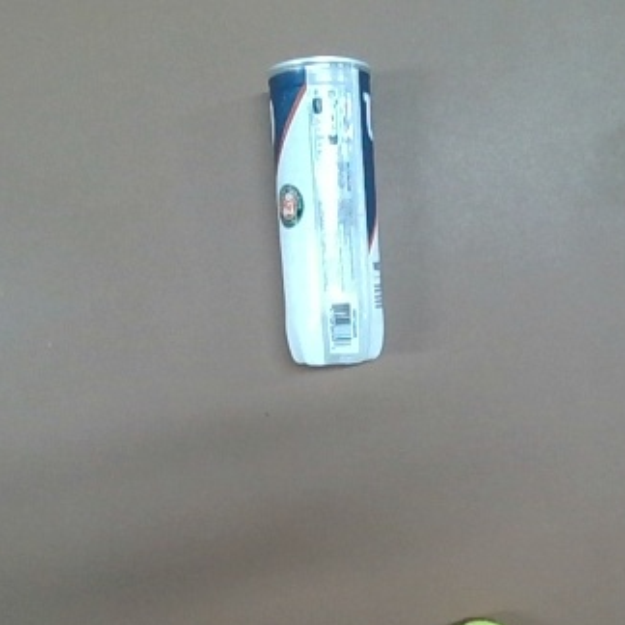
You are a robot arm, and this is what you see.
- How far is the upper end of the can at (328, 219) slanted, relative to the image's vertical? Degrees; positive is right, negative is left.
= -6
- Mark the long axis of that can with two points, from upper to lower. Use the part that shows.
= (312, 58) and (342, 364)
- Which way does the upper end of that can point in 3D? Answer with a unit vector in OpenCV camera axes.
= (-0.10, -0.99, -0.07)
